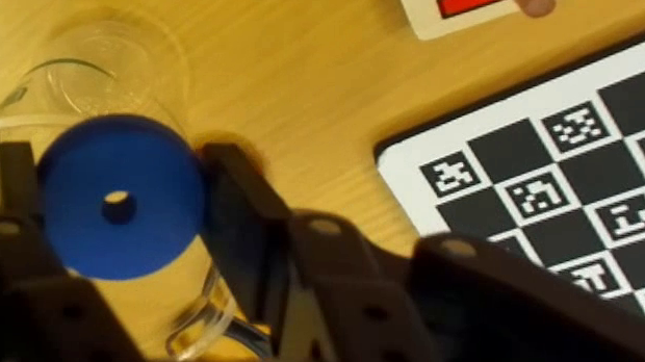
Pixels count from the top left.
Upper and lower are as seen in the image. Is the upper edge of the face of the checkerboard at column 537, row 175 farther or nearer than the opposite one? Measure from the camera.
nearer

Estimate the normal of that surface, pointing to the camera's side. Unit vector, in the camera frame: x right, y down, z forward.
[0.06, 0.53, -0.84]

